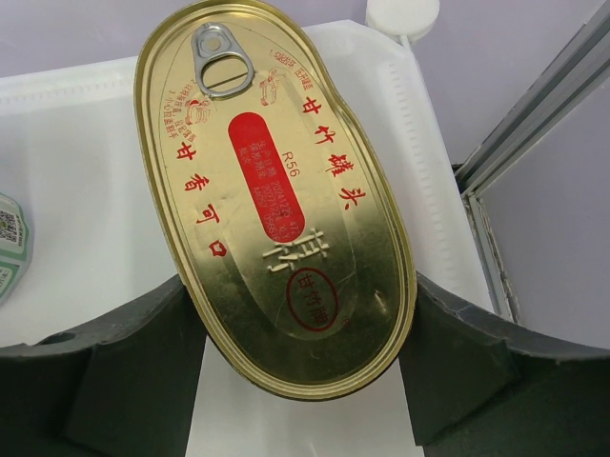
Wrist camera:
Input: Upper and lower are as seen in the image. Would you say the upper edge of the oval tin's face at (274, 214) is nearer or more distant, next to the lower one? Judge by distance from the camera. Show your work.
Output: Normal (right, down, forward): [-0.01, -0.11, -0.99]
Result: More distant
